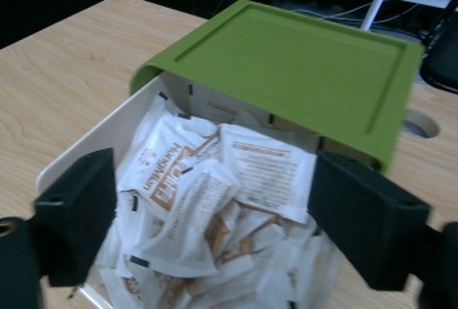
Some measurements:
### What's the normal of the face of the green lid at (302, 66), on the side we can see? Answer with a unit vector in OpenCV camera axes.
[0.11, -0.65, -0.75]

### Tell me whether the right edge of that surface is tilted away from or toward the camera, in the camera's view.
away

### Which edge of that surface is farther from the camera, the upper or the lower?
upper

